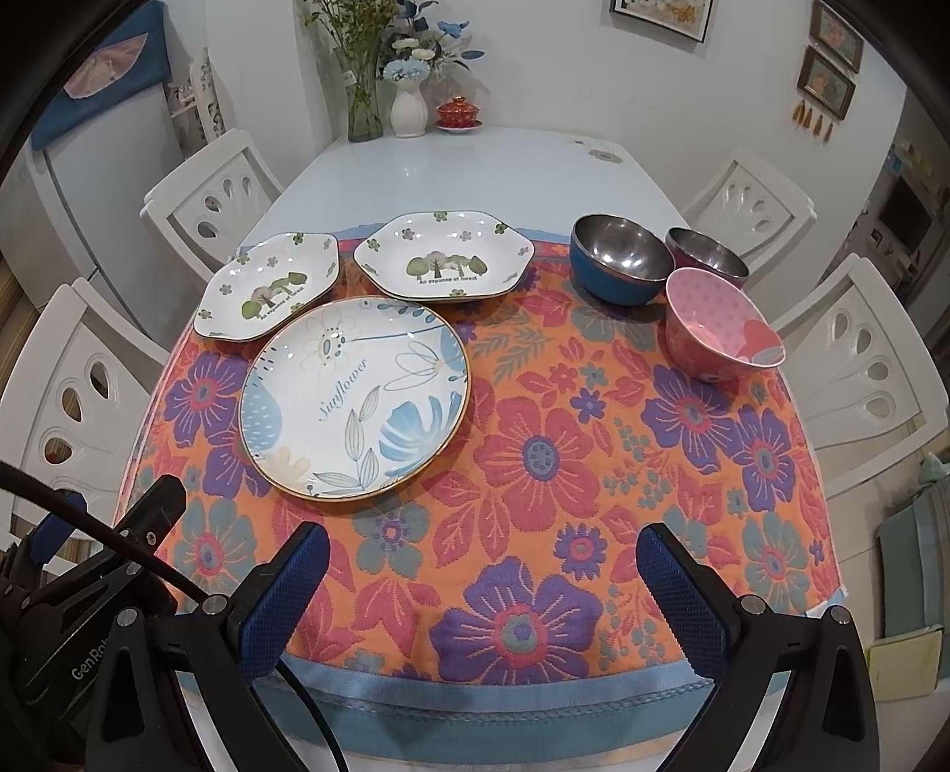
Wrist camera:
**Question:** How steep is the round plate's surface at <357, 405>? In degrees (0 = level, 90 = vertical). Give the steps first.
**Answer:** Normal (right, down, forward): (0.04, -0.57, -0.82)
Up: (0.02, -0.58, -0.82)
Result: 1°

